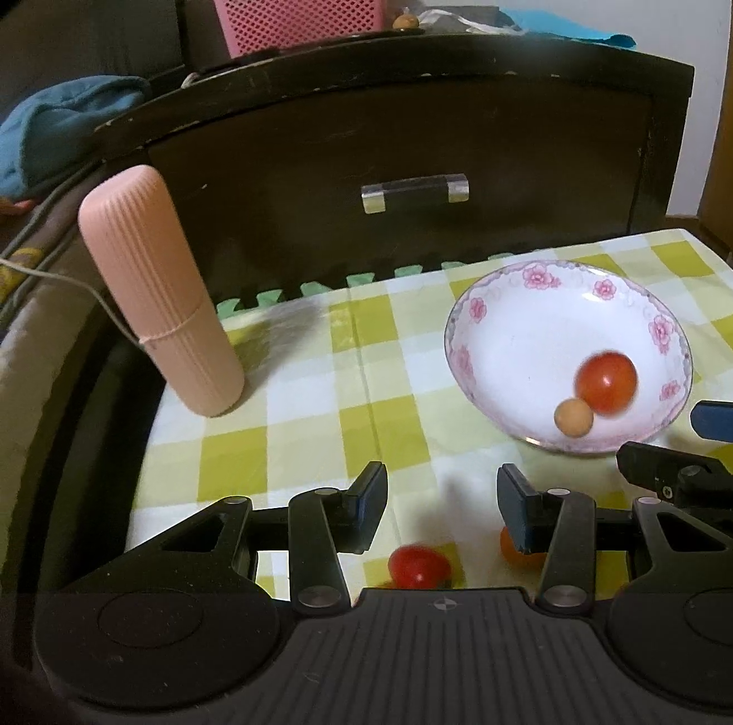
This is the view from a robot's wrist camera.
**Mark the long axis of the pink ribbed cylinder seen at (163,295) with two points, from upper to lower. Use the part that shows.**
(111,177) and (228,408)

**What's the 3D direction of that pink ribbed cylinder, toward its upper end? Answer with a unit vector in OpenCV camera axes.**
[-0.15, -0.67, -0.73]

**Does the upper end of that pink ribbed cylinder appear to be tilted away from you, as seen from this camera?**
no

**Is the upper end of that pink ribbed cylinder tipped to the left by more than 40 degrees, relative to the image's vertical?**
no

